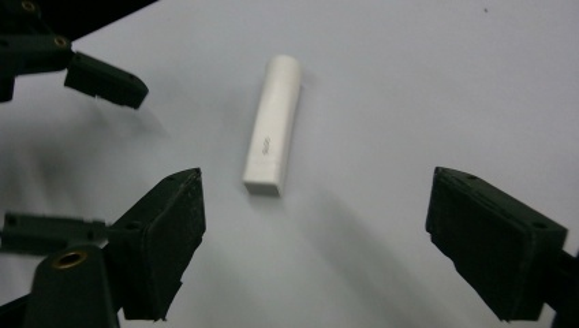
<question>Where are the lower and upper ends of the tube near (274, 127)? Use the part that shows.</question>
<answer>(262, 195) and (286, 55)</answer>
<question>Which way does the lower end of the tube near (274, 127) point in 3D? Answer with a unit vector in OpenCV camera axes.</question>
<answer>(-0.12, 0.88, -0.45)</answer>
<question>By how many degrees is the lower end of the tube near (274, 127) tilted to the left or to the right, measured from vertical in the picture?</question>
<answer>10 deg left</answer>
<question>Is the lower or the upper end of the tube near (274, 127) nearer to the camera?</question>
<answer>lower</answer>
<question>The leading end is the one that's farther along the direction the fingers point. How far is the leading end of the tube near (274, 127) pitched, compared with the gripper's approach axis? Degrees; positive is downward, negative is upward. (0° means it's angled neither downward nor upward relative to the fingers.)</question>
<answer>-45</answer>
